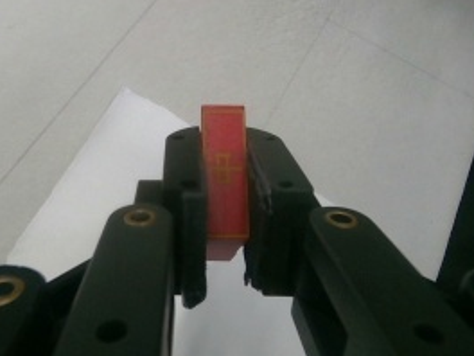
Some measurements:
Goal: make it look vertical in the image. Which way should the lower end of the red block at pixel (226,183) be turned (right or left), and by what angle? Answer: Turn it left by 2°
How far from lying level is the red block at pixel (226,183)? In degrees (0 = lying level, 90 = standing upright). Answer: 6°
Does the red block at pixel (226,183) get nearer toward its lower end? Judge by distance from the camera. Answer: Yes
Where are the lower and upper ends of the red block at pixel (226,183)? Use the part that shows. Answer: (229,259) and (224,106)
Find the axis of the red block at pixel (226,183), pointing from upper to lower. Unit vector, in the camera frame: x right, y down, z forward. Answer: x=0.04, y=0.96, z=-0.28
